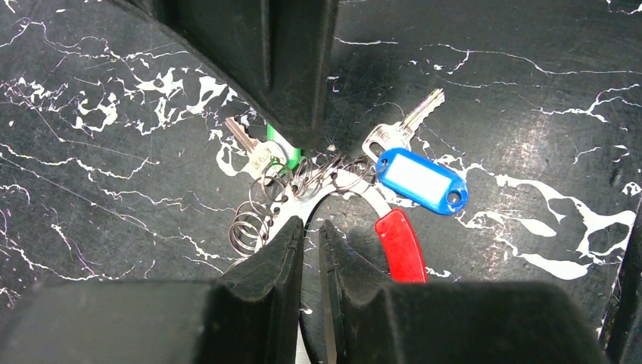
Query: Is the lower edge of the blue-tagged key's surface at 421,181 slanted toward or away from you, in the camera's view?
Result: Toward
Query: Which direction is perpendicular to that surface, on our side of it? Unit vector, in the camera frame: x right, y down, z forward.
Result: x=-0.22, y=-0.15, z=-0.97
